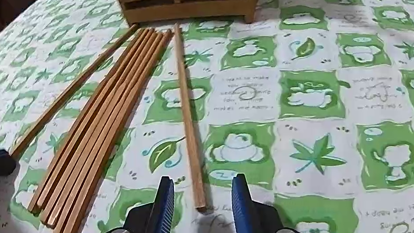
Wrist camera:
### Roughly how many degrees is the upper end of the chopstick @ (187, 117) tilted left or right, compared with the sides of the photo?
left by 8 degrees

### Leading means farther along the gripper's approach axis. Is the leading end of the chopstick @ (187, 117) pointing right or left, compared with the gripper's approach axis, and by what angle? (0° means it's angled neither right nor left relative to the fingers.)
left by 9 degrees

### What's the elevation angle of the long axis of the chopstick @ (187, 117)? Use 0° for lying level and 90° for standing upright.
0 degrees

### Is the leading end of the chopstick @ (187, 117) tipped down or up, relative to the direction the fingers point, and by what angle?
up by 32 degrees

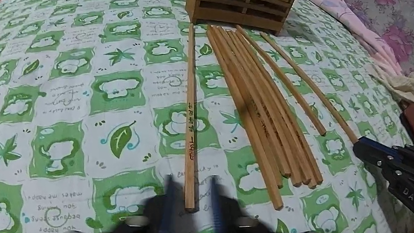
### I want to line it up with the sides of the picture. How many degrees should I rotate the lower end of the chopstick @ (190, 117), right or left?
turn it right by 1 degree

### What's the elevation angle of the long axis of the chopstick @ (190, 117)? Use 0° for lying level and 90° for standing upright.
0 degrees

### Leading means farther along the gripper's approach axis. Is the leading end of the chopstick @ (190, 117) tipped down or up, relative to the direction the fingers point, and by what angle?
up by 40 degrees

